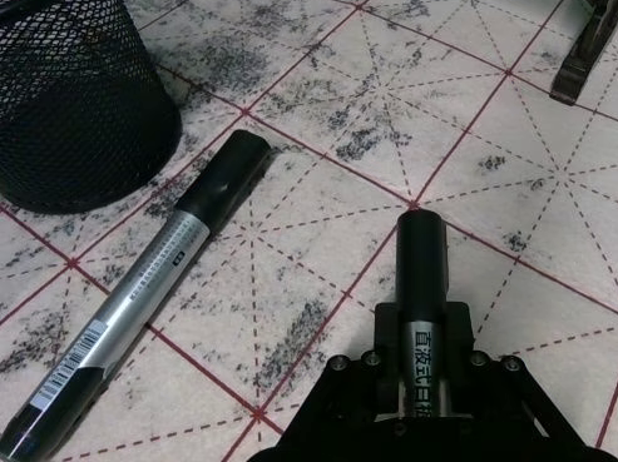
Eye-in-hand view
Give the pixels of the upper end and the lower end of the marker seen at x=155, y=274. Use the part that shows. x=260, y=137 and x=9, y=461
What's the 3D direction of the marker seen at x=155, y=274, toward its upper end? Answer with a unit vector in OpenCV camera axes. x=0.48, y=-0.80, z=0.36
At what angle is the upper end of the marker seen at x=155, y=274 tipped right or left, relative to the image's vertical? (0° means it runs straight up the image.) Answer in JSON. {"direction": "right", "degrees": 38}
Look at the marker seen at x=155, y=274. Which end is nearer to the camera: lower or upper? Lower.
